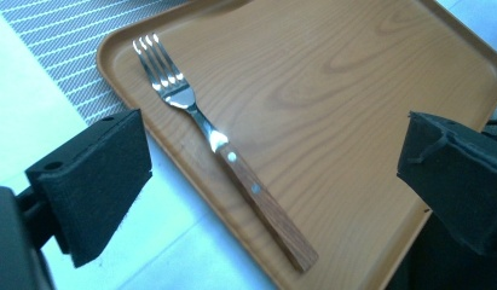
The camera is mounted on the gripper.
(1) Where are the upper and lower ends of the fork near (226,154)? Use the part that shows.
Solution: (137,38) and (312,265)
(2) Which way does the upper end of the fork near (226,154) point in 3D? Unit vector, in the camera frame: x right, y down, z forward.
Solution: [-0.61, -0.77, 0.18]
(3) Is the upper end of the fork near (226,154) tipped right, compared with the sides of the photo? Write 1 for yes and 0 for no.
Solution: 0
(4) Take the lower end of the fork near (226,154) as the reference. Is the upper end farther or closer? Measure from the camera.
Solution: Farther.
